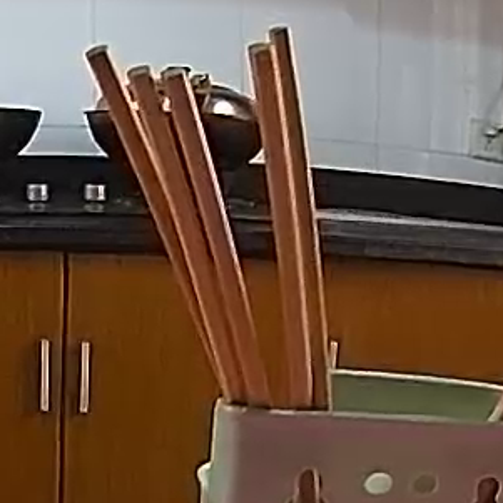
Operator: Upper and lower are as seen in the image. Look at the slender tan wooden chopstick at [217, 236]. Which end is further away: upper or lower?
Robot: Lower
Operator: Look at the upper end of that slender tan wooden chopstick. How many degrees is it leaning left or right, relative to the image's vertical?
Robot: 14 degrees left
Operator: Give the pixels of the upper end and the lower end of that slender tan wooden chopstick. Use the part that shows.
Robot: [171, 67] and [257, 406]
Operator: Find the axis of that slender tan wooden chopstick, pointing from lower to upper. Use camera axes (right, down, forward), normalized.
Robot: (-0.19, -0.87, -0.46)
